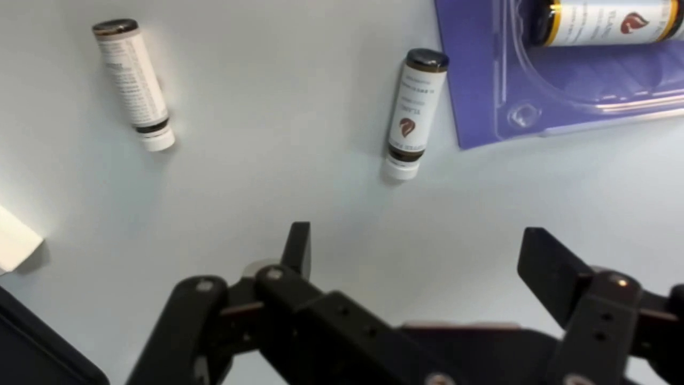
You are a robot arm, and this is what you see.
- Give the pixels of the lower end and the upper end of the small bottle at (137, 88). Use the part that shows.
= (162, 149) and (110, 20)
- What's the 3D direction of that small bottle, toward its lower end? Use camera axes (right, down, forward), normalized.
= x=0.07, y=0.80, z=0.60
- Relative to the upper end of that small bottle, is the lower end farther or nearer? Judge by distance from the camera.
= Farther.
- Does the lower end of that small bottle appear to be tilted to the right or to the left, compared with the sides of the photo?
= Right.
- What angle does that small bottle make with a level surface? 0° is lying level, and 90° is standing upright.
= 1 deg.
